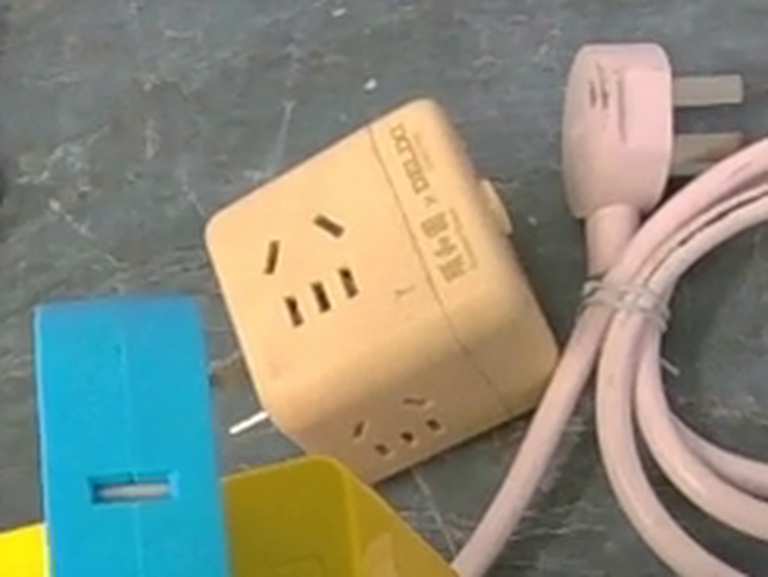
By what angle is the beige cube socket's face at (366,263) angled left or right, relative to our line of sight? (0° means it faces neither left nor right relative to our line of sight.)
left by 23°
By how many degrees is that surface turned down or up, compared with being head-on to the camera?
up by 25°
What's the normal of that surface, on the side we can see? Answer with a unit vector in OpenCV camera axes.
(-0.34, -0.39, -0.86)
